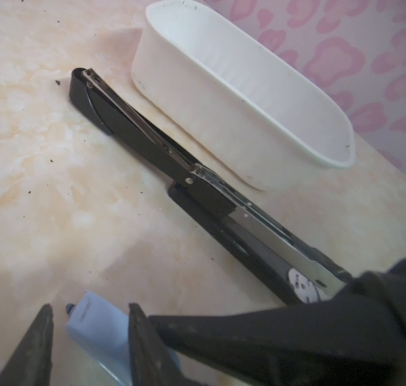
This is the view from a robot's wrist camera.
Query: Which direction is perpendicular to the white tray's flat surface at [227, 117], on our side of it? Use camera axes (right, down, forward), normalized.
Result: x=-0.41, y=0.63, z=-0.66
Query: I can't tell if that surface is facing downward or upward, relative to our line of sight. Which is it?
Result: downward
